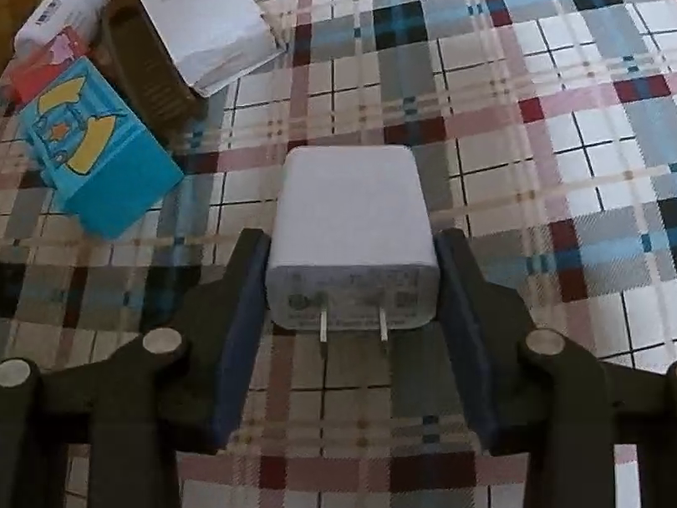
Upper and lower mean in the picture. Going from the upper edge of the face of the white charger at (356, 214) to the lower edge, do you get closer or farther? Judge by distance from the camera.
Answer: Closer
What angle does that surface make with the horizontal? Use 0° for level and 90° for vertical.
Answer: 21 degrees
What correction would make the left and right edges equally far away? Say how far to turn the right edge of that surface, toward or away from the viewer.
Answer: Turn it away from the viewer by 2 degrees
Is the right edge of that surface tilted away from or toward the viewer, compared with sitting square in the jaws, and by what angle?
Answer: Toward by 2 degrees
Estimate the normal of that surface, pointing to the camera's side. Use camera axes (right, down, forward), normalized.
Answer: [-0.04, -0.65, -0.76]
